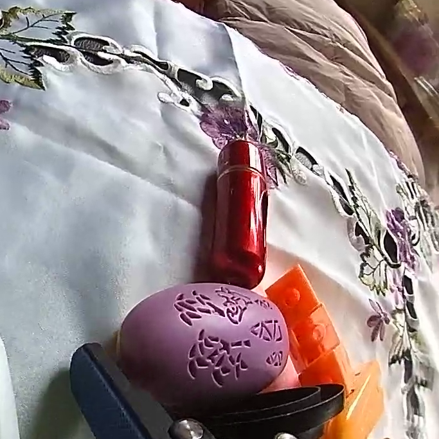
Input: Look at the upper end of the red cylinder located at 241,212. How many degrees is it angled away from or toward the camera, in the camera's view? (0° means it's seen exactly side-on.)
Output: Away by 37 degrees
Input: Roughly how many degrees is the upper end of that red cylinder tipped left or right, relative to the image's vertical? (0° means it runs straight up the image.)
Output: Right by 2 degrees
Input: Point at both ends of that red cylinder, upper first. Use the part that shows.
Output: 240,138 and 234,287
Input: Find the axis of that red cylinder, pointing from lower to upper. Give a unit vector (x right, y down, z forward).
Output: x=0.08, y=-0.82, z=0.56
